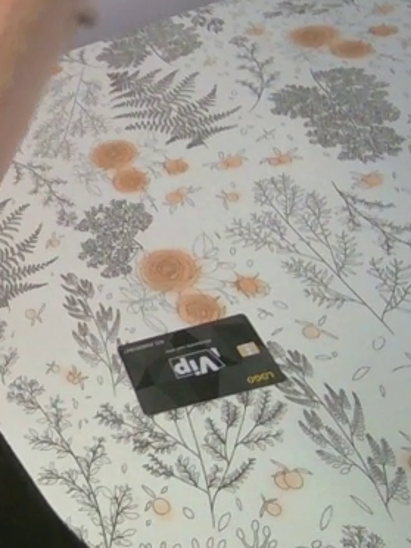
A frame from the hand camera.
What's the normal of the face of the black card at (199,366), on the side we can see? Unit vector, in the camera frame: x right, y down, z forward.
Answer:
(-0.01, -0.65, -0.76)
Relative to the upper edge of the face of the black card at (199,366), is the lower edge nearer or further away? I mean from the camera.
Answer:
Nearer.
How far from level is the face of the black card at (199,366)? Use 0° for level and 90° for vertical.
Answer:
0 deg.
